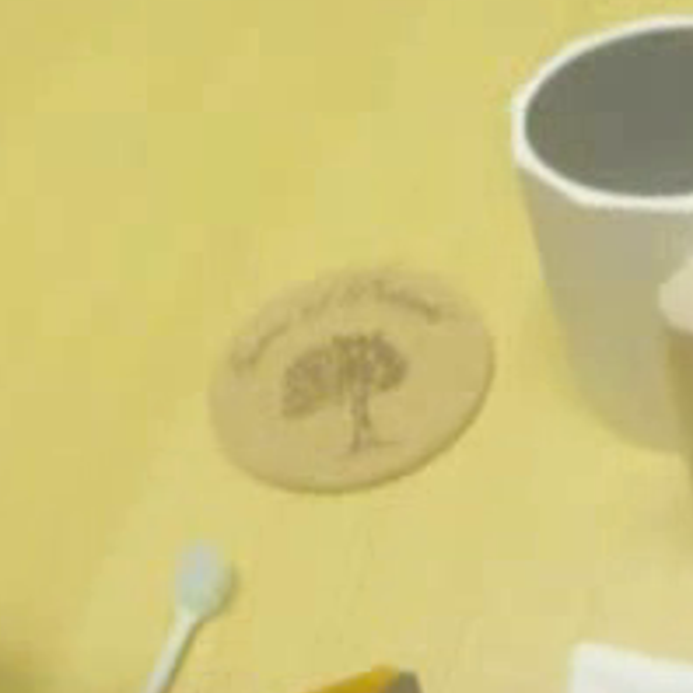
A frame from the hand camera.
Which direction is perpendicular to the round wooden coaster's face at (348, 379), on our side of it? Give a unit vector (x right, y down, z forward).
[-0.29, -0.60, -0.74]

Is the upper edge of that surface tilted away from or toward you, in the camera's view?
away

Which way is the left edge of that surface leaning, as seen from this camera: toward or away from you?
away

